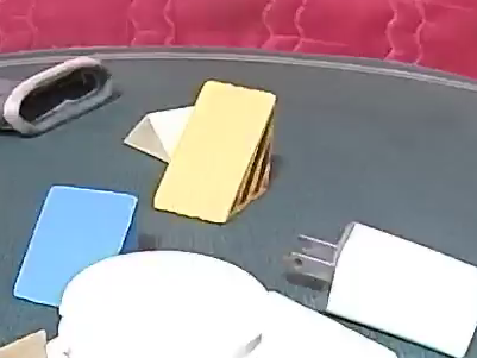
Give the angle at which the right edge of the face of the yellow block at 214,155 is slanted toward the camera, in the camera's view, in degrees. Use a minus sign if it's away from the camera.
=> 16
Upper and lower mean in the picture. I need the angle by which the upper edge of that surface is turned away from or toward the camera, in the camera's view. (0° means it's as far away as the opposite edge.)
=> away from the camera by 27 degrees
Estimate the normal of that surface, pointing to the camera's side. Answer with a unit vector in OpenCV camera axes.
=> x=-0.21, y=-0.42, z=-0.88
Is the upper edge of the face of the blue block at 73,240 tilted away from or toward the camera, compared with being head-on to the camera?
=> away from the camera
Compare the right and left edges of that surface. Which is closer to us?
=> the right edge
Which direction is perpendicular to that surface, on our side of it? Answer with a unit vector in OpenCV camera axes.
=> x=-0.19, y=-0.43, z=-0.88
